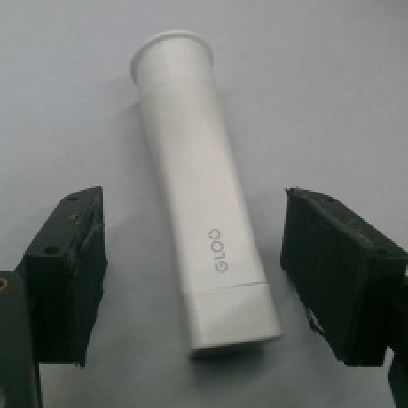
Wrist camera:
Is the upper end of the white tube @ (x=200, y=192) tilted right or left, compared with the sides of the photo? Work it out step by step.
Ends: upper (x=163, y=33); lower (x=236, y=348)
Result: Left
